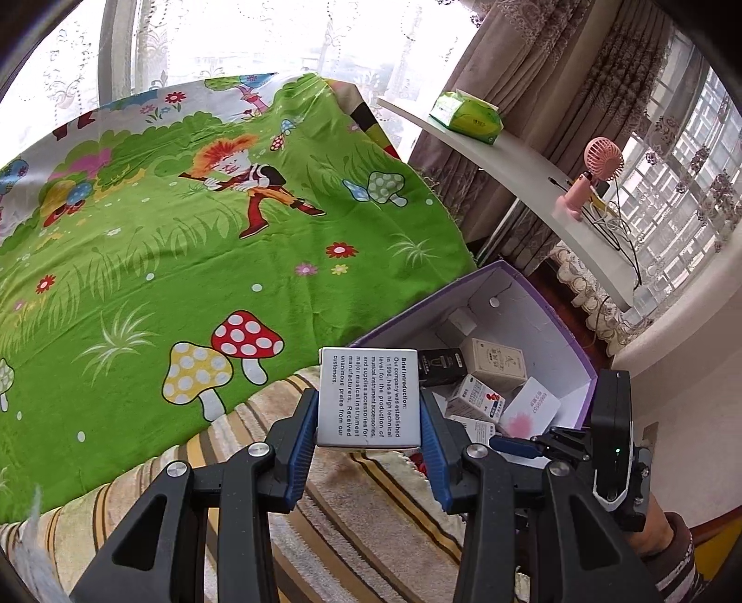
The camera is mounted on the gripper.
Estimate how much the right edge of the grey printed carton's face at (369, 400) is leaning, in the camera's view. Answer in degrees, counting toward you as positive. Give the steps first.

Normal (right, down, forward): (0.11, -0.47, -0.88)
Result: -6

